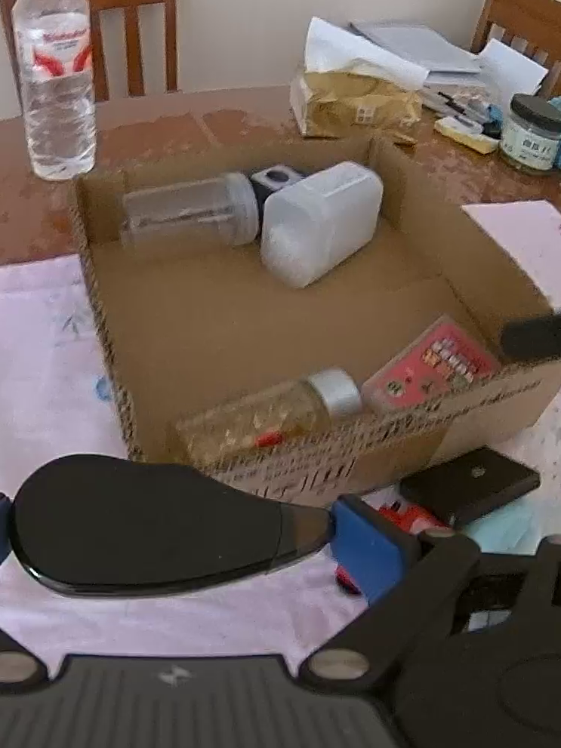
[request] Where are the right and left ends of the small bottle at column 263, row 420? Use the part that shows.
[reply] column 357, row 387 and column 168, row 451
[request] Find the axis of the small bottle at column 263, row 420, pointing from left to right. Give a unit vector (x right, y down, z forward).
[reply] [0.89, -0.28, 0.37]
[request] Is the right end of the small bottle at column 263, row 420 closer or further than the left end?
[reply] further
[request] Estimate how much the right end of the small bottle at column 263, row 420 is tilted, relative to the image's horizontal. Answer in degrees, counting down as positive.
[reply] -19
